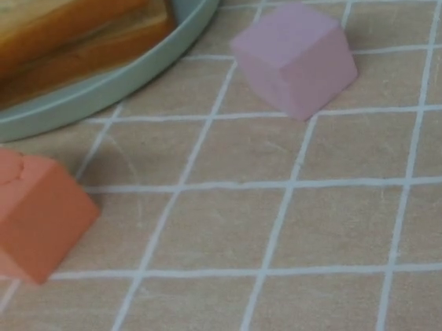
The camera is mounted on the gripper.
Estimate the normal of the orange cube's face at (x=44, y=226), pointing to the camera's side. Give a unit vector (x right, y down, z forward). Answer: (0.77, 0.21, -0.60)
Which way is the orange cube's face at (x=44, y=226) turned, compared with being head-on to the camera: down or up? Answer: Down
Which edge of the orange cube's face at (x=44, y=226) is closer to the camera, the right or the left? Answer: The left edge
